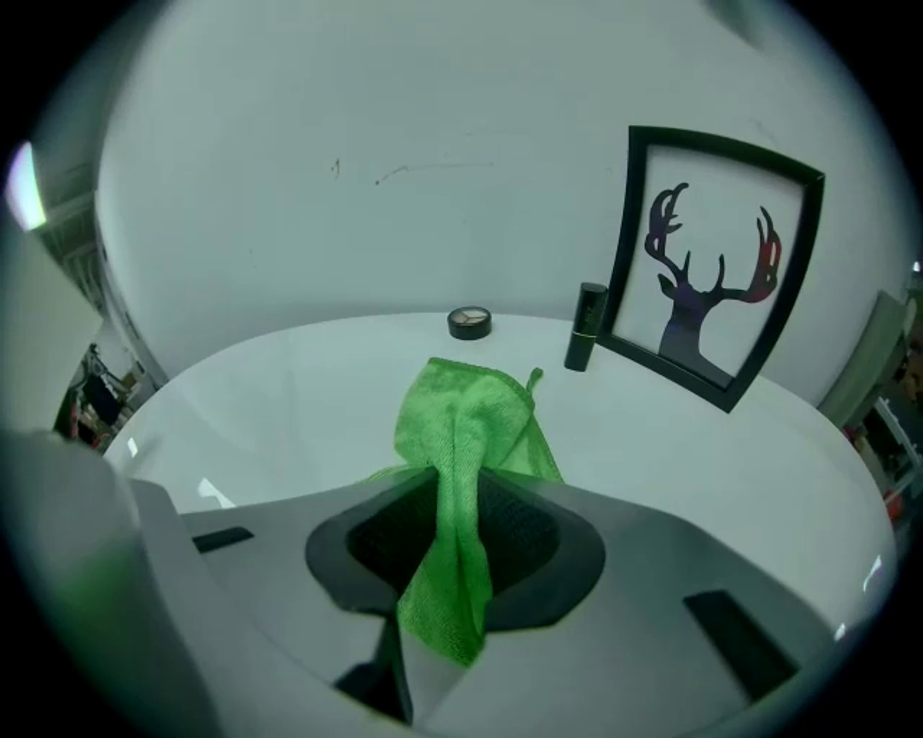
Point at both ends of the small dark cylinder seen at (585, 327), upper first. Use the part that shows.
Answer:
(595, 283) and (574, 370)
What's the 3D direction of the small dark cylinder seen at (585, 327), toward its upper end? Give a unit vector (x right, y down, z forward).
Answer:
(-0.04, -0.82, -0.58)
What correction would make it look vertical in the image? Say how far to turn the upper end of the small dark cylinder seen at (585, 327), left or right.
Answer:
turn it 14 deg left
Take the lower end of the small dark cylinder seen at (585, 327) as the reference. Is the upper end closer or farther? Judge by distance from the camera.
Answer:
closer
